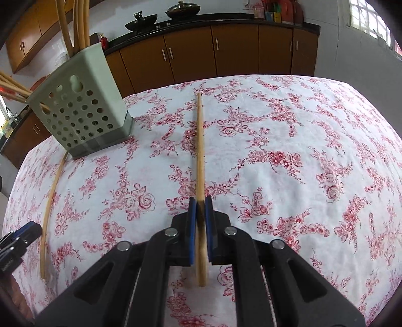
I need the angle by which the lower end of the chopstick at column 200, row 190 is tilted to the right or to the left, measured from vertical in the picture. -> 0 degrees.
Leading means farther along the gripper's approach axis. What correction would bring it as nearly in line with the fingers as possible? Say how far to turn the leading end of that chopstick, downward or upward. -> Turn it down by 37 degrees.
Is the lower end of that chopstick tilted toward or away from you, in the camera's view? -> Toward.
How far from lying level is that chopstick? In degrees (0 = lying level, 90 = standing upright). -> 0 degrees.
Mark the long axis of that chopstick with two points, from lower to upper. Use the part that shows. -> column 201, row 286 and column 200, row 92
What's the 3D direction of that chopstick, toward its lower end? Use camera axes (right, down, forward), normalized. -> x=0.01, y=0.79, z=-0.62
